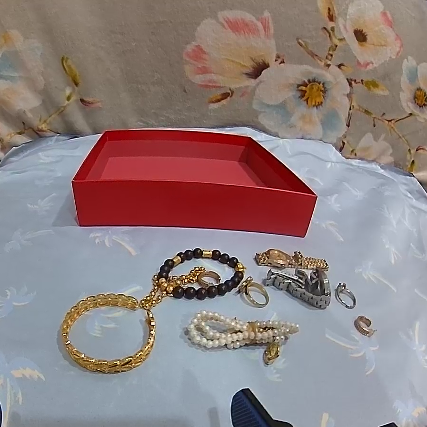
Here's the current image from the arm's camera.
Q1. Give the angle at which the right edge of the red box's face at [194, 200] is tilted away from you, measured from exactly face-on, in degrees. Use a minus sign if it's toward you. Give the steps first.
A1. Normal (right, down, forward): (0.16, 0.46, -0.87)
Result: 7

